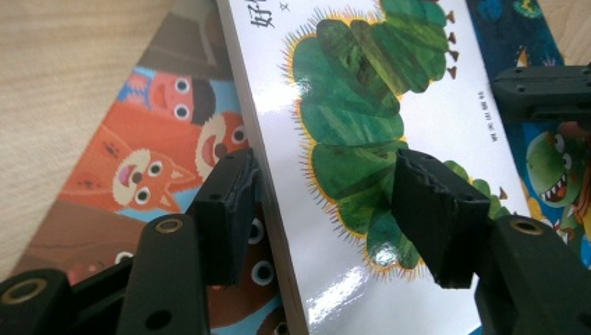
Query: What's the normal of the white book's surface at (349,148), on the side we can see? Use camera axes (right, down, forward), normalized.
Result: (0.42, -0.18, -0.89)
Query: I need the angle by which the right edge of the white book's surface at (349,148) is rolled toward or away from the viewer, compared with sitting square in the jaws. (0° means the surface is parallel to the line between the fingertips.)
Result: away from the viewer by 25 deg
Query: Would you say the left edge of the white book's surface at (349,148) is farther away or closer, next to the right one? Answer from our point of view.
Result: closer
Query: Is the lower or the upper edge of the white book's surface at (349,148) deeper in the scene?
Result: the upper edge
